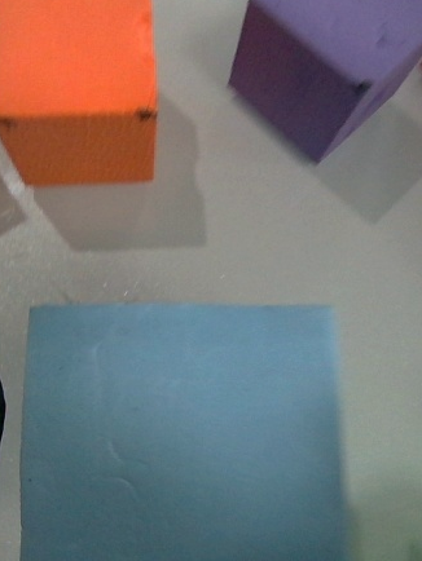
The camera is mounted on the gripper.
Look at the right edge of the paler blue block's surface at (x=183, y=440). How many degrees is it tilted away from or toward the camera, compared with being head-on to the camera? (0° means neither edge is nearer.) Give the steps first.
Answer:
Normal (right, down, forward): [0.12, -0.25, -0.96]
Result: Away by 4 degrees.
